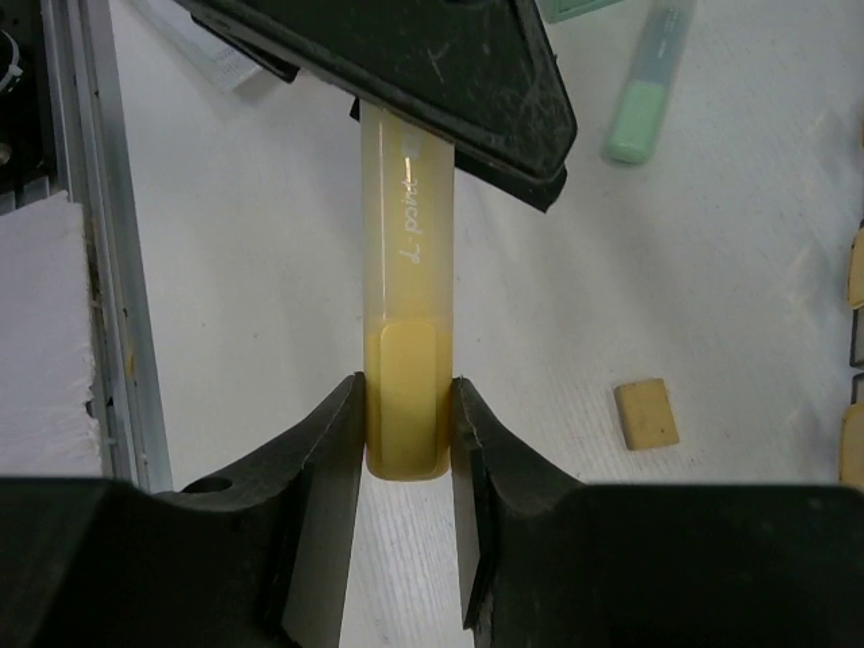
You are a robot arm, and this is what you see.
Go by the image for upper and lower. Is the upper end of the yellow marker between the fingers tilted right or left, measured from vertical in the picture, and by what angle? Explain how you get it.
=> Ends: upper x=406, y=102; lower x=409, y=480
Result: 0°
